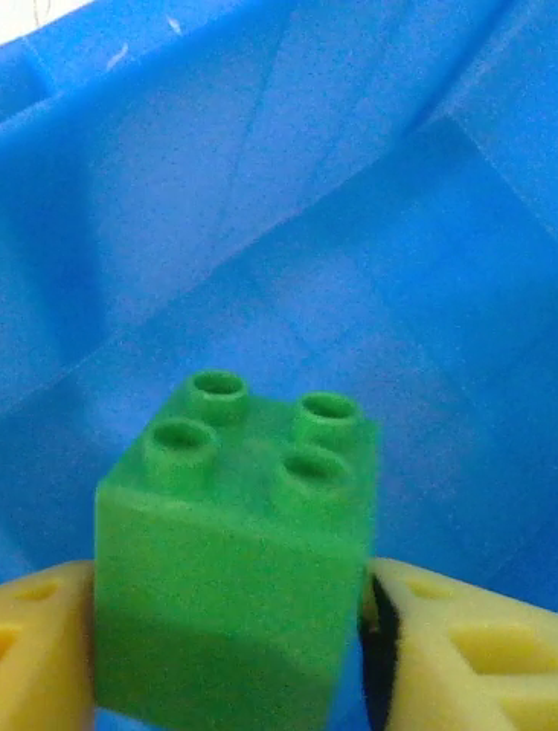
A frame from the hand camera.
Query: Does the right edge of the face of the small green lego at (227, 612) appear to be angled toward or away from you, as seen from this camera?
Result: Toward
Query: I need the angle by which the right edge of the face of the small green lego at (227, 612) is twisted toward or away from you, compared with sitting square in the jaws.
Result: Toward by 10°
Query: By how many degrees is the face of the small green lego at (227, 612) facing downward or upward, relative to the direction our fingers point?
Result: Up by 9°
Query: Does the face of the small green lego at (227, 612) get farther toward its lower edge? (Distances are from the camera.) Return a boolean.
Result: True
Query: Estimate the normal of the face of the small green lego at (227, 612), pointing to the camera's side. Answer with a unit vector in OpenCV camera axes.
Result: (-0.10, 0.29, -0.95)
